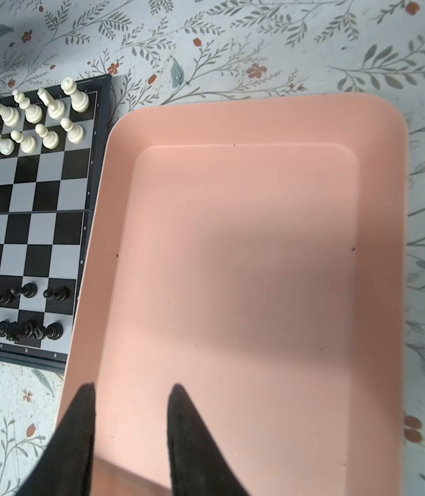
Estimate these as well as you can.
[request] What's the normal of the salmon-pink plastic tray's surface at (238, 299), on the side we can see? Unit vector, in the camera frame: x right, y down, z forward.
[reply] (-0.07, -0.19, -0.98)
